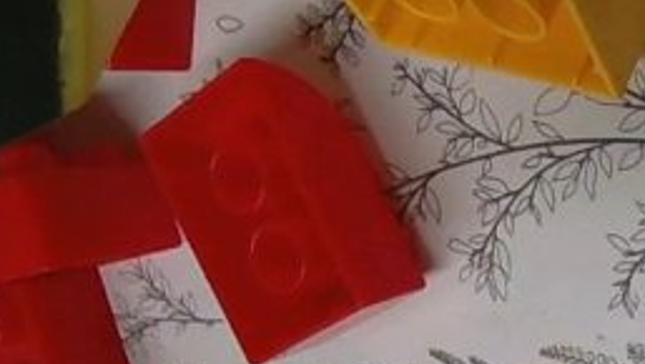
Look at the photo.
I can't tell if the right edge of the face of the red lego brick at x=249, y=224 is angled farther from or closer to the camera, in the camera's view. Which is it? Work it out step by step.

Normal (right, down, forward): [-0.62, 0.07, -0.78]
Result: Closer

